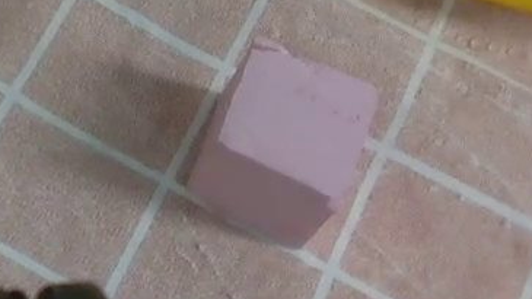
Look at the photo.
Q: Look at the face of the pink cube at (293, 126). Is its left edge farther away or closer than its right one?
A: Closer
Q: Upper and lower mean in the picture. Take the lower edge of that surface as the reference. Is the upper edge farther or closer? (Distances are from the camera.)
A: Farther
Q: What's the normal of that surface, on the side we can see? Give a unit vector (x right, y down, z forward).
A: [0.29, -0.41, -0.87]
